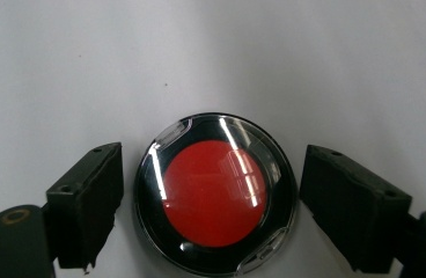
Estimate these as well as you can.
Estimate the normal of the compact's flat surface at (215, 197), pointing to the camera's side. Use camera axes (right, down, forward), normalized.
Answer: (0.11, -0.21, -0.97)
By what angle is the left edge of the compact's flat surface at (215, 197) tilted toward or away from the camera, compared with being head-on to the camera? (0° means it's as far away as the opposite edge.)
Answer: Toward by 7 degrees
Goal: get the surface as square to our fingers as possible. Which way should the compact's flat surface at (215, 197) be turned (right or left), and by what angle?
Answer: 0 degrees
